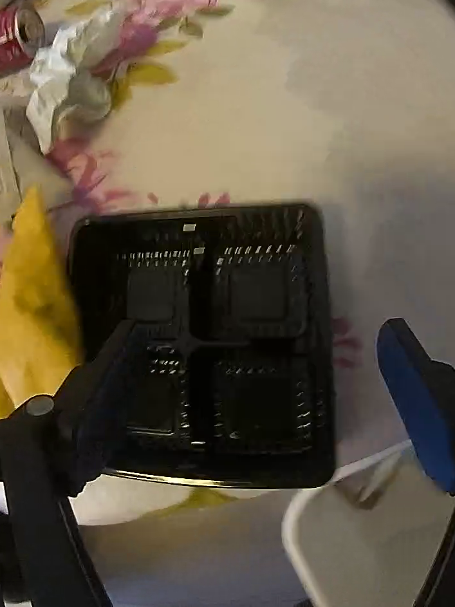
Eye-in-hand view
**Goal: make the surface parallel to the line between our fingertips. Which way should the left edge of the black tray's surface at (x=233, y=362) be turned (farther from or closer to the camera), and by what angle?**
Turn it 5 degrees closer to the camera

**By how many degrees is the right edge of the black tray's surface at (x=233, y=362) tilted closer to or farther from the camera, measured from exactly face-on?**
9 degrees closer

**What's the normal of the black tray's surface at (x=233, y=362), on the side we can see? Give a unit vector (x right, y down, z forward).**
(-0.17, -0.17, -0.97)

